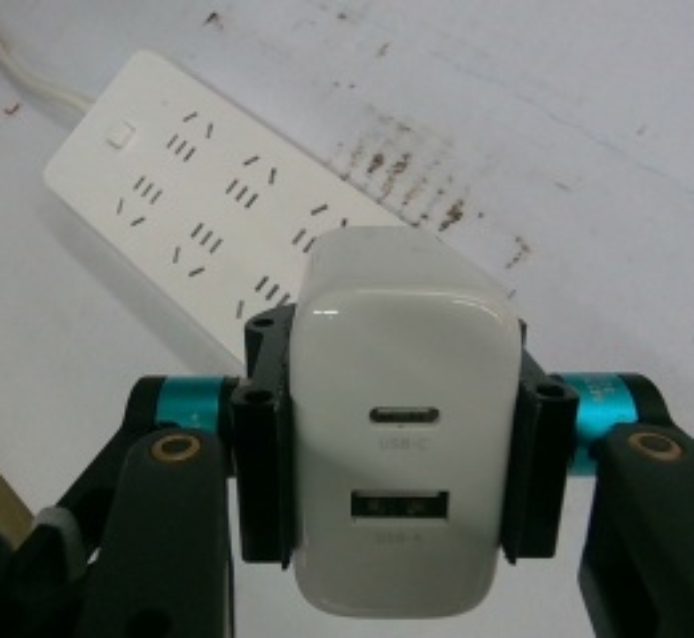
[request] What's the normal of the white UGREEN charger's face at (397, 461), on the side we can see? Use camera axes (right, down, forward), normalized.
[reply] [0.02, 0.28, -0.96]
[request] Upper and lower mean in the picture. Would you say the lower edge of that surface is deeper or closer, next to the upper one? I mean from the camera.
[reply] Deeper.
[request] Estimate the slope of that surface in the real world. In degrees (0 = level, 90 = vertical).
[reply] 32°.
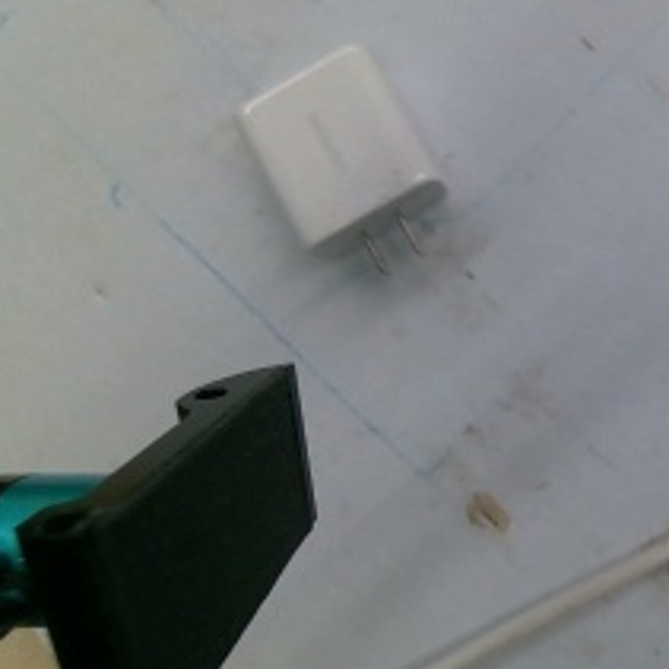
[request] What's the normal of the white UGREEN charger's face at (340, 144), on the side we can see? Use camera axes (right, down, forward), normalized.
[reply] [-0.42, 0.00, -0.91]
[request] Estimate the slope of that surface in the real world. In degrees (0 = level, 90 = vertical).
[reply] 6°.
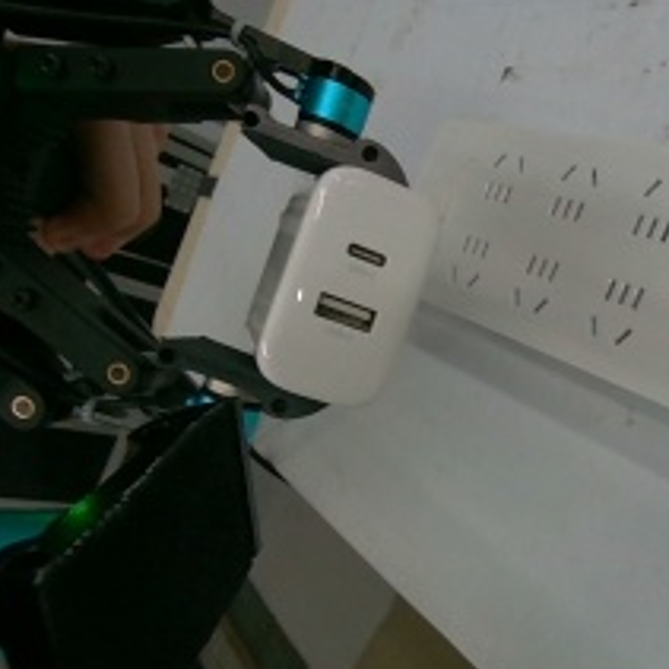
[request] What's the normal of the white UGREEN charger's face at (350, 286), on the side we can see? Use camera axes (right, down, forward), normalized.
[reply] [0.01, 0.08, -1.00]
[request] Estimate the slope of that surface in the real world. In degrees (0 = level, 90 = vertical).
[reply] 60°.
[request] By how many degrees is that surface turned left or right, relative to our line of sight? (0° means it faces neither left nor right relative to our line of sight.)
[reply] 2° right.
